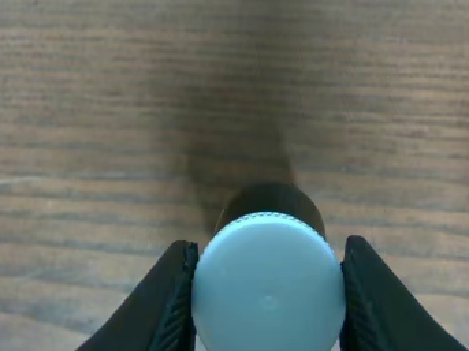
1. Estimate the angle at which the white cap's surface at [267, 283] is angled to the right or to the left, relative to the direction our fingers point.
4° left.
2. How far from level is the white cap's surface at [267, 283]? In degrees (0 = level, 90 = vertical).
6°.
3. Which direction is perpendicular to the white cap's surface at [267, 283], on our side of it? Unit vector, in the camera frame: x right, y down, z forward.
x=-0.10, y=-0.08, z=-0.99
